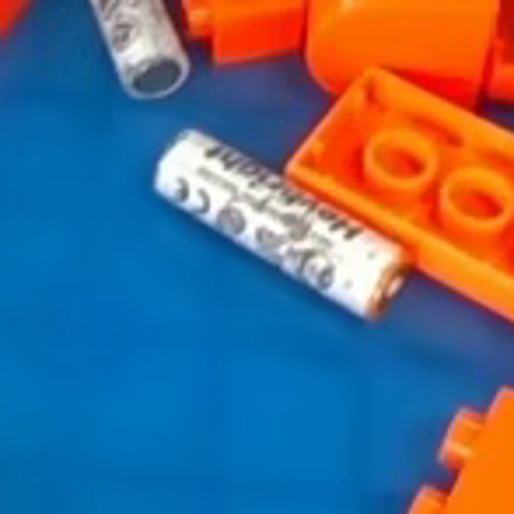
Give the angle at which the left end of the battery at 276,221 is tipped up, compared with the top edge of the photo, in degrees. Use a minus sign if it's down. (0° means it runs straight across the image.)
32
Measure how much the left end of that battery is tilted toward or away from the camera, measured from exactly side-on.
Away from the camera by 17°
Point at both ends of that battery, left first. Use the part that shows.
165,151 and 392,294
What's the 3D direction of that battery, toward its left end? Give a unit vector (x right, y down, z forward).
[-0.80, -0.52, 0.29]
